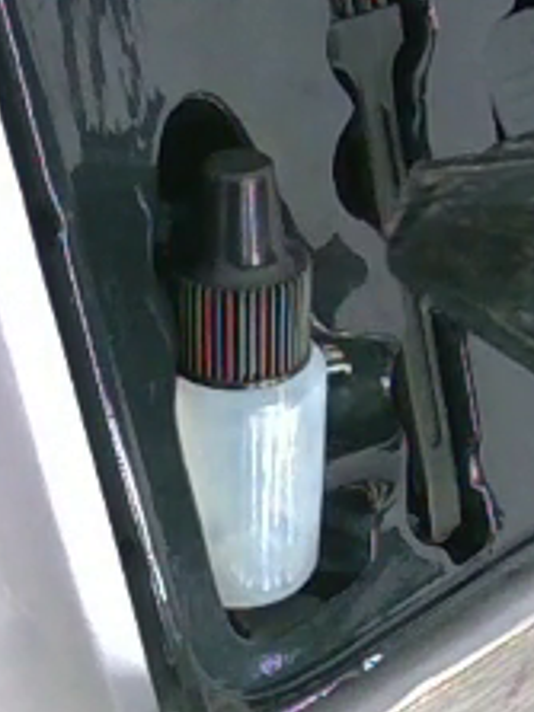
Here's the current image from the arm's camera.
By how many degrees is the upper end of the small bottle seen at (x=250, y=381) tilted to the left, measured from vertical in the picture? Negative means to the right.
4
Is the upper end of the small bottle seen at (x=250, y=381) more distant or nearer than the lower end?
nearer
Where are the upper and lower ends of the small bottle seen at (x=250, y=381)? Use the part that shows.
(x=233, y=148) and (x=266, y=607)
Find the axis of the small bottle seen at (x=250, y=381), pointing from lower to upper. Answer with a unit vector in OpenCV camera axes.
(-0.07, -0.95, -0.29)
